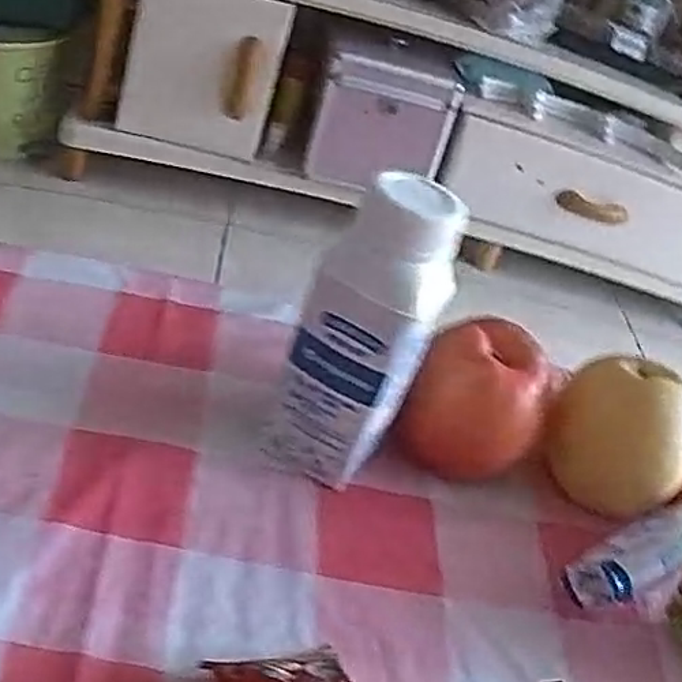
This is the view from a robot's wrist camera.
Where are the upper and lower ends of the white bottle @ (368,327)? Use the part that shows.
(427,178) and (307,476)

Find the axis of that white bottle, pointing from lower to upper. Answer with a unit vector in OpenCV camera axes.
(0.32, -0.82, -0.47)

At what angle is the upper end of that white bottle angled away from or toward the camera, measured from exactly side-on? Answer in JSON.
{"direction": "toward", "degrees": 28}

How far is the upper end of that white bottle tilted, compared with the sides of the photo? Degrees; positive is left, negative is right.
-22

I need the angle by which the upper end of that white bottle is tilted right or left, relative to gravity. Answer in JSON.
{"direction": "right", "degrees": 1}

